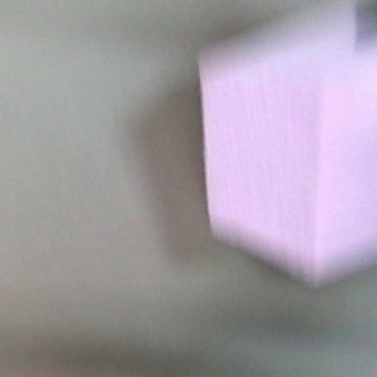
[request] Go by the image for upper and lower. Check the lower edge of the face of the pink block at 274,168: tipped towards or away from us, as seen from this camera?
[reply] Away
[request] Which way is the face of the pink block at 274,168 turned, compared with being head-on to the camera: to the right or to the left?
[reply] Left
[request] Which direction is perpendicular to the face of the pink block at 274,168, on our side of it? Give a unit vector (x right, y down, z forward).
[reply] [-0.82, 0.24, -0.52]
